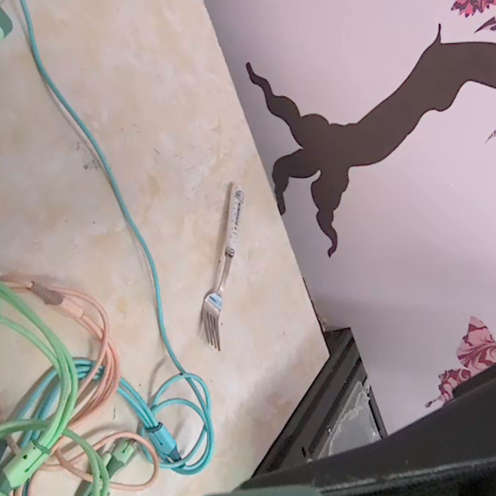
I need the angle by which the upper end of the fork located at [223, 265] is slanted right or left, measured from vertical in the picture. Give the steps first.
Ends: upper [241, 185]; lower [204, 346]
Result: 13° right
